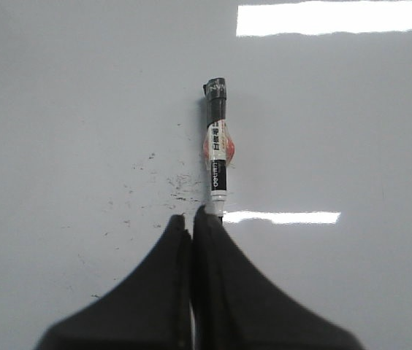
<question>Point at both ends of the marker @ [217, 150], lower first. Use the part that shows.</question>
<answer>[219, 221] and [216, 78]</answer>
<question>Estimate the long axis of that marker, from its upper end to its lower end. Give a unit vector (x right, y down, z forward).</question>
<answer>(0.01, 0.99, -0.14)</answer>
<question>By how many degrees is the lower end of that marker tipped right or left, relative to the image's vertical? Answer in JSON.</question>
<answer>{"direction": "right", "degrees": 1}</answer>
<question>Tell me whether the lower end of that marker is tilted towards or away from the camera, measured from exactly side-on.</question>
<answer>towards</answer>
